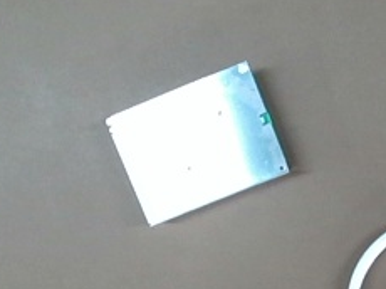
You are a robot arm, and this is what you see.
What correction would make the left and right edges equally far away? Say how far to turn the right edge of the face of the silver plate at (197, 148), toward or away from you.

turn it 10° away from me

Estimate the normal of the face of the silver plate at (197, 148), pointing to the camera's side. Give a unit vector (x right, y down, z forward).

[-0.17, 0.01, -0.99]

